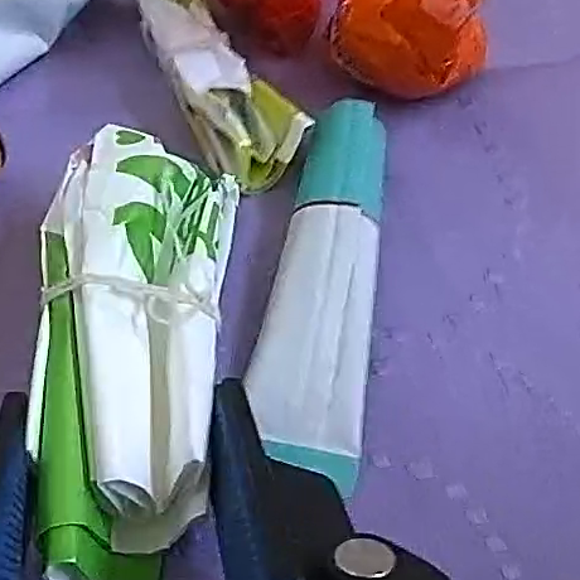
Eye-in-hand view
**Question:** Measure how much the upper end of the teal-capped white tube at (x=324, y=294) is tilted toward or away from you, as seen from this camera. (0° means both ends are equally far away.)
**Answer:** 34° away from me

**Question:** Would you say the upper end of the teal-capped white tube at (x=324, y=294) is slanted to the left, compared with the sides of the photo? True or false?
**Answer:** False

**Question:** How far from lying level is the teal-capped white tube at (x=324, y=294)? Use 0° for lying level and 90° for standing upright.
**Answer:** 7°

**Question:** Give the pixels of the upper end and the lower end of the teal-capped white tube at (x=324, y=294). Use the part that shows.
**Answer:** (x=352, y=99) and (x=286, y=488)

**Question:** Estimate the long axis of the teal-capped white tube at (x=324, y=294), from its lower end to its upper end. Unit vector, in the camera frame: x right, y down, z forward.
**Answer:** (0.16, -0.83, 0.53)

